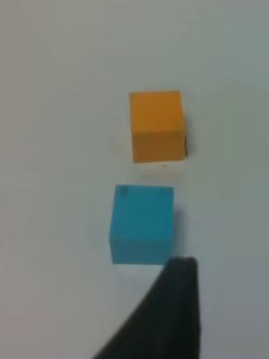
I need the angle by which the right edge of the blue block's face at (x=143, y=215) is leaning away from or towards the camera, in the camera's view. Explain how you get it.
Normal (right, down, forward): [-0.04, -0.54, -0.84]
Result: 2° towards the camera

